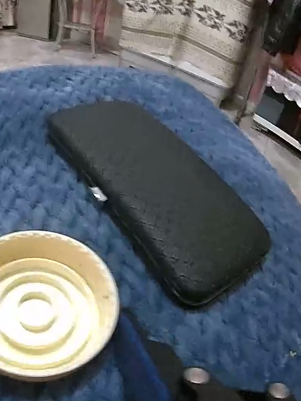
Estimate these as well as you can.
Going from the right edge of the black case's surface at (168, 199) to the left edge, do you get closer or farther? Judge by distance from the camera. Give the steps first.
Normal (right, down, forward): x=0.28, y=-0.67, z=-0.68
Result: Closer.

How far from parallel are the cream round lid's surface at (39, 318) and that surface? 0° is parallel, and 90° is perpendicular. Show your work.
Normal (right, down, forward): x=0.33, y=-0.71, z=-0.63
Other normal: x=0.28, y=-0.67, z=-0.68
Result: 4 deg.

